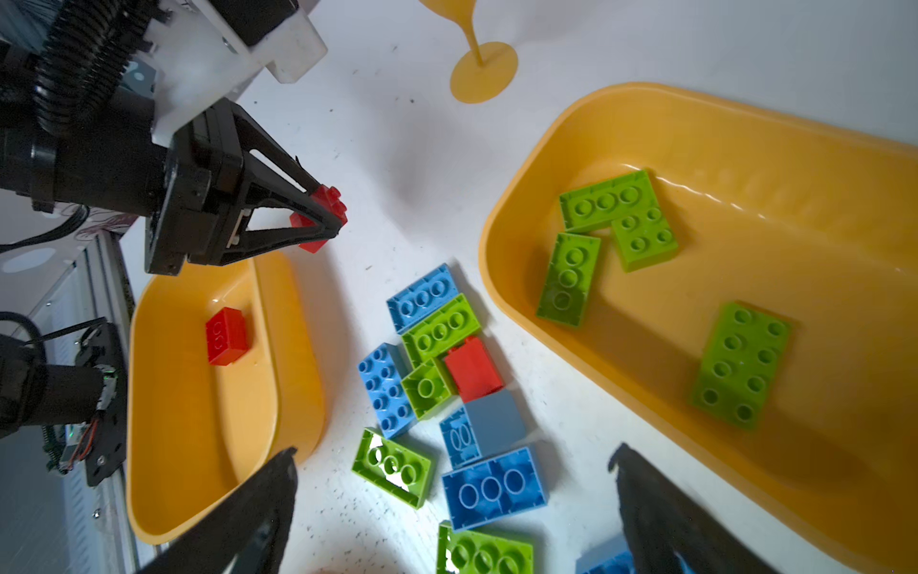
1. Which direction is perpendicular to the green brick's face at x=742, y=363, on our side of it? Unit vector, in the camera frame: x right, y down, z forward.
(-0.32, -0.28, -0.91)
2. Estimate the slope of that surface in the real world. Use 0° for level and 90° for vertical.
3°
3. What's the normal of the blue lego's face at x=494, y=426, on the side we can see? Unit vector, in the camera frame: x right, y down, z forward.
(0.42, -0.55, -0.72)
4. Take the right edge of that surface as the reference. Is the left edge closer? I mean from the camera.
yes
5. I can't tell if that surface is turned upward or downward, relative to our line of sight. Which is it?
upward
